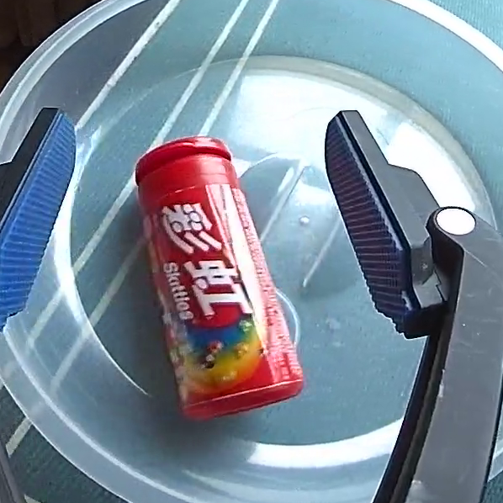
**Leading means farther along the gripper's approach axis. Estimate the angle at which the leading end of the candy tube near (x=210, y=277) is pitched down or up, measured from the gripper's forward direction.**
Up by 25°.

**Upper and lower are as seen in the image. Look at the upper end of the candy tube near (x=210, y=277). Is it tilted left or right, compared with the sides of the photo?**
Left.

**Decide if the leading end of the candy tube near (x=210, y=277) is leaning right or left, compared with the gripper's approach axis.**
Left.

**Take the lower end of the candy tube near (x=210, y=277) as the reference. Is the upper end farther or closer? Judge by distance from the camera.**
Farther.

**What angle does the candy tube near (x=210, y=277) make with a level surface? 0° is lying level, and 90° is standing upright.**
1°.

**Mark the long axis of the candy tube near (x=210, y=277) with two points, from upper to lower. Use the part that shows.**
(x=178, y=138) and (x=243, y=412)

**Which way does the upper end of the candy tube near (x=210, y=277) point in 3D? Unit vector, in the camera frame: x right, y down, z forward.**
[-0.25, -0.92, 0.30]

